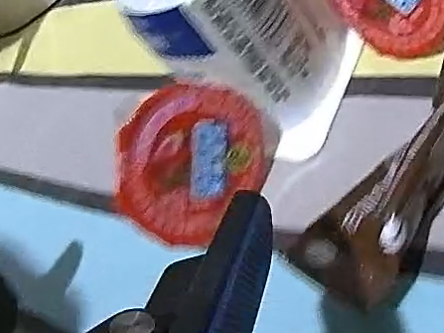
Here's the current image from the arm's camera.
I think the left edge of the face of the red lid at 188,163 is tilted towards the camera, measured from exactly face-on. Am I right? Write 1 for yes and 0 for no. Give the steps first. Normal (right, down, forward): (0.45, 0.27, -0.85)
Result: 1
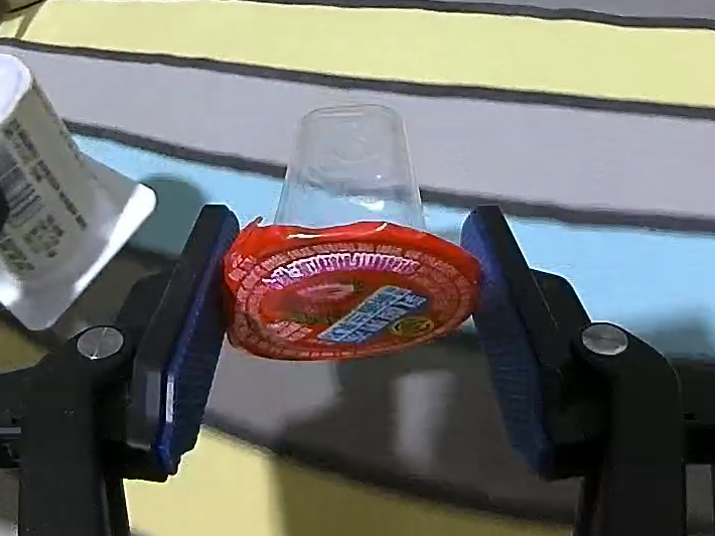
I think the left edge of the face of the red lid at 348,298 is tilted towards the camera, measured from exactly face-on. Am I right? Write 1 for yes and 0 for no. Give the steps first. Normal (right, down, forward): (0.13, 0.67, -0.73)
Result: 1
